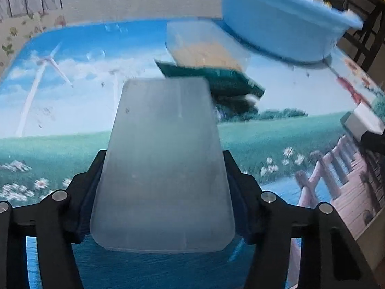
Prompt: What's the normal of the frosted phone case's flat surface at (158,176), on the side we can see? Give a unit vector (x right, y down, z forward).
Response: [0.08, -0.55, -0.83]

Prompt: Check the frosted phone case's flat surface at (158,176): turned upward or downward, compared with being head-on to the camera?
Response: up

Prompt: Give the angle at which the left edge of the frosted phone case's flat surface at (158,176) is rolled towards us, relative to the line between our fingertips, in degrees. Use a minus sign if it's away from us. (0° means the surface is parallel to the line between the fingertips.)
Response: -2

